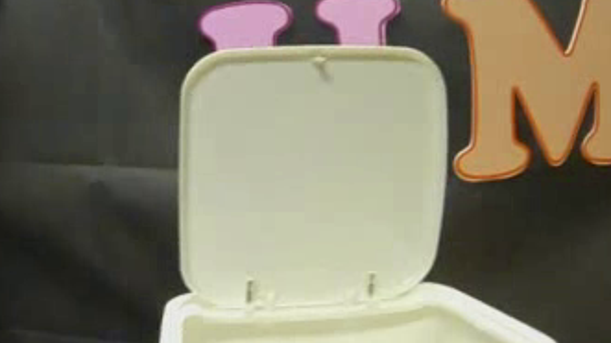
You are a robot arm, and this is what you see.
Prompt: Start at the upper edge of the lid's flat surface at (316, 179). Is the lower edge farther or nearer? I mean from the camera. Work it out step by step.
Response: Normal (right, down, forward): x=0.16, y=0.20, z=-0.97
Result: farther

